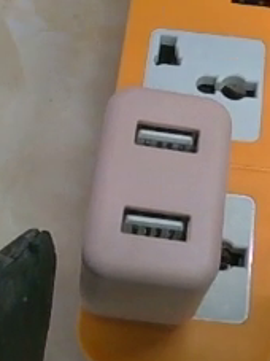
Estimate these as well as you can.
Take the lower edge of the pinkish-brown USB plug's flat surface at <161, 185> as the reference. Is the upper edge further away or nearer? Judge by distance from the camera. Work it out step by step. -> Normal (right, down, forward): x=0.00, y=-0.34, z=-0.94
Result: further away
